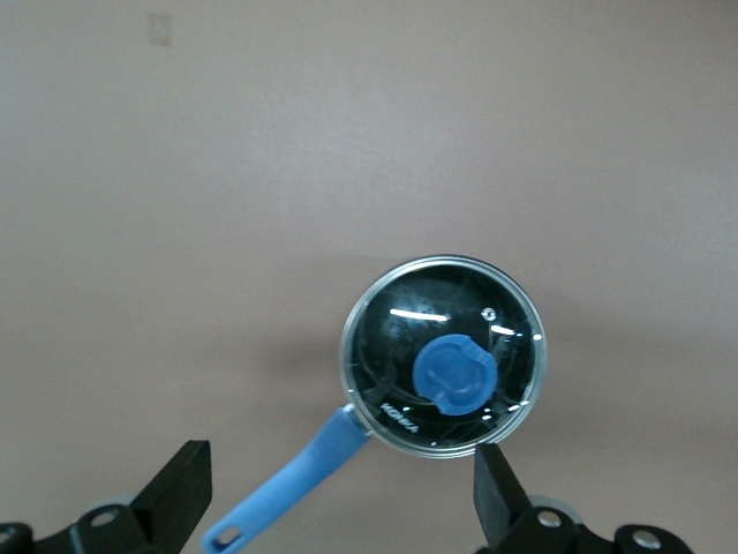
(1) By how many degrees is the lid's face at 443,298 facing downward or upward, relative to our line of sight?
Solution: 7 degrees downward
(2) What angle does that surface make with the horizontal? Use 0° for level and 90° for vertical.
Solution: 1 degree
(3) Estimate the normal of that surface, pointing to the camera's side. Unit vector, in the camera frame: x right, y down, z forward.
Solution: x=0.00, y=0.07, z=-1.00
